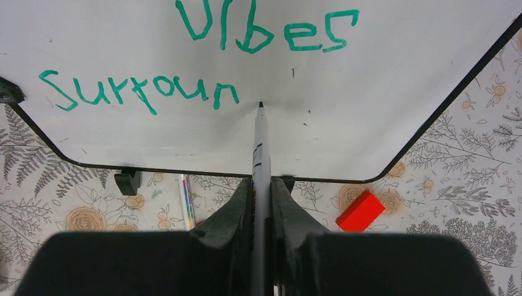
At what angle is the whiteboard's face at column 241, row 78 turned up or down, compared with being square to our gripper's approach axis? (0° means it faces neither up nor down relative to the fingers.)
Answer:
5° down
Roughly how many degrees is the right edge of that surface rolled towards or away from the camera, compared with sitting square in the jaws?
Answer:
0°
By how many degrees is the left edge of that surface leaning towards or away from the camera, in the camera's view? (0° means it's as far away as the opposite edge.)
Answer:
4° away from the camera
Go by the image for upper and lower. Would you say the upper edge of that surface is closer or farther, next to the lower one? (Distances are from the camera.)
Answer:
closer
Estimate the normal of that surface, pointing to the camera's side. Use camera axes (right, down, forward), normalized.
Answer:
(0.00, 0.81, -0.58)
